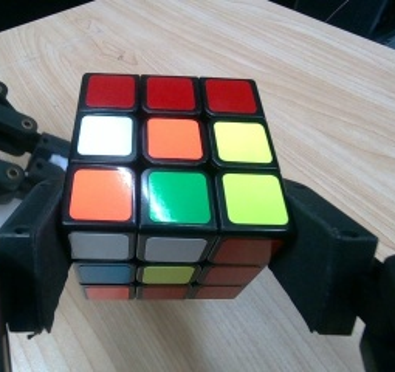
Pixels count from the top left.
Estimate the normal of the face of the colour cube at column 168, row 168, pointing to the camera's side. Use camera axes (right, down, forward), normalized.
x=0.21, y=-0.51, z=-0.83

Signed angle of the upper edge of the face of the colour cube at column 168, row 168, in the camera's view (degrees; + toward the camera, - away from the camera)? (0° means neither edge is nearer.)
-34

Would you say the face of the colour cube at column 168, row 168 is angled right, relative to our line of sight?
Yep

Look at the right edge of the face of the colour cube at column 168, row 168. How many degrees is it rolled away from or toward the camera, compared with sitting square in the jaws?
2 deg away

